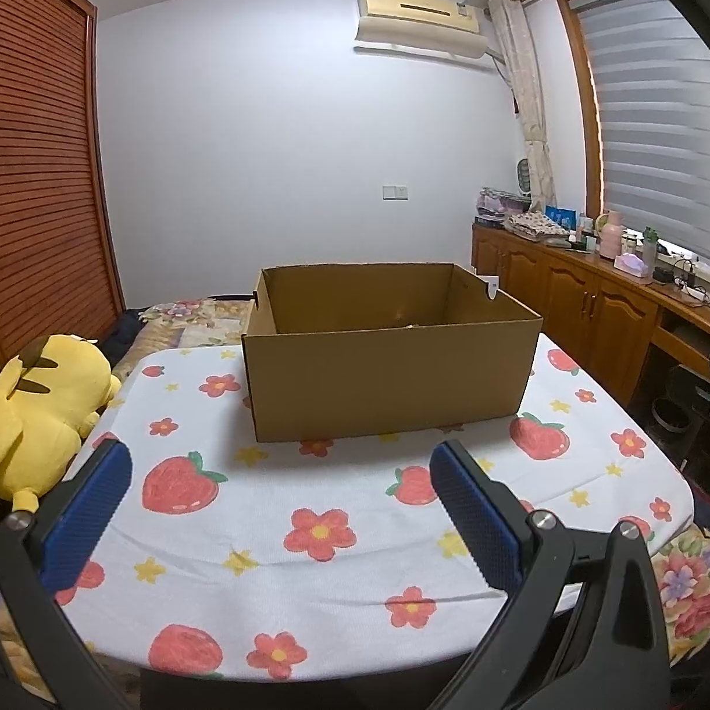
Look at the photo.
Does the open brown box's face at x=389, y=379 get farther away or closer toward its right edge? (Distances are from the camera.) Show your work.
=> Normal (right, down, forward): x=0.18, y=0.50, z=-0.85
Result: farther away
